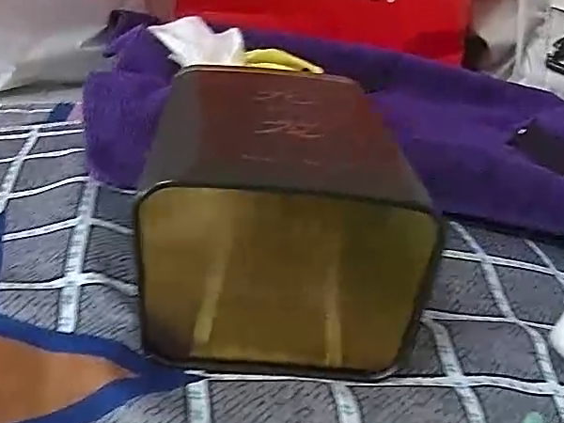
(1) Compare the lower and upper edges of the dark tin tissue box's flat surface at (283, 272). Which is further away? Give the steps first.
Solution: Normal (right, down, forward): (0.05, 0.50, -0.87)
Result: lower
